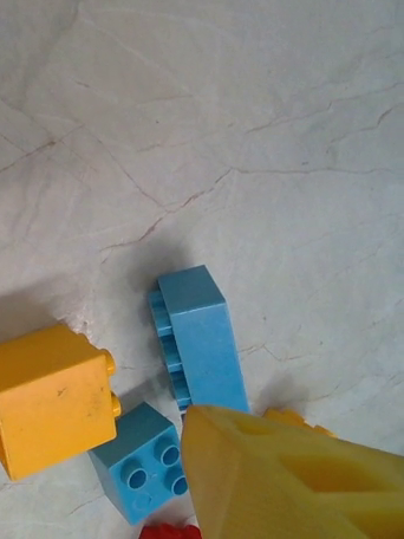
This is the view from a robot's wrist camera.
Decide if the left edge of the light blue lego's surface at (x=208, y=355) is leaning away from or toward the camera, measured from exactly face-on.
toward the camera

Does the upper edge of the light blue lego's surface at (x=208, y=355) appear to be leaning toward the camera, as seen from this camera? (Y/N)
Y

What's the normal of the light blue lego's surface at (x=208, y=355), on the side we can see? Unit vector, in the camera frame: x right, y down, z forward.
x=0.24, y=0.38, z=-0.89

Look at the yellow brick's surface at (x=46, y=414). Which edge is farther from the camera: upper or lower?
the lower edge

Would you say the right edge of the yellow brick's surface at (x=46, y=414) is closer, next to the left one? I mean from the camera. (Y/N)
N

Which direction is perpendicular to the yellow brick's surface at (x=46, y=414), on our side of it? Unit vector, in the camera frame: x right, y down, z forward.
x=0.66, y=0.20, z=-0.72

